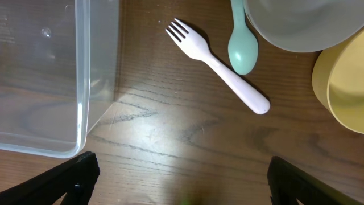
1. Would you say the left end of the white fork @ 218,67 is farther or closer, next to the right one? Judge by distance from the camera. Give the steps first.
Ends: left 170,23; right 267,111
Axis, right to left (right, down, forward): (-0.76, -0.61, -0.22)
Result: closer
